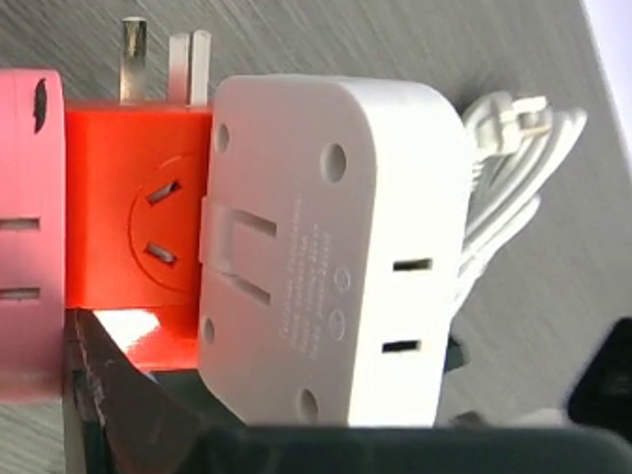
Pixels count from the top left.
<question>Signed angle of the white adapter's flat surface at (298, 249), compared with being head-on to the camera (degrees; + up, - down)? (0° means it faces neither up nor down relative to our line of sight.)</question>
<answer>-4</answer>
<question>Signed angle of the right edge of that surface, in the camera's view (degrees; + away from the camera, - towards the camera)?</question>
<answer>-55</answer>
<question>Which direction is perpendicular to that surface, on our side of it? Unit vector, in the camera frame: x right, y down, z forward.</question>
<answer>(-0.81, 0.04, -0.59)</answer>
